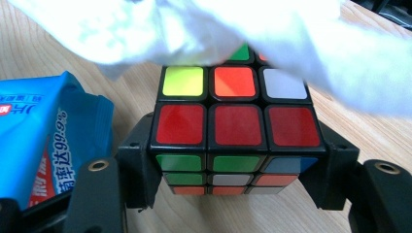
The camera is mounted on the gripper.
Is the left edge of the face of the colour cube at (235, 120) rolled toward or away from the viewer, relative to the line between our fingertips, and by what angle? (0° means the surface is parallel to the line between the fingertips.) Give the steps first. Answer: Normal (right, down, forward): (0.02, -0.52, -0.85)
Line between the fingertips: (1.00, 0.01, 0.01)
Result: 0 degrees
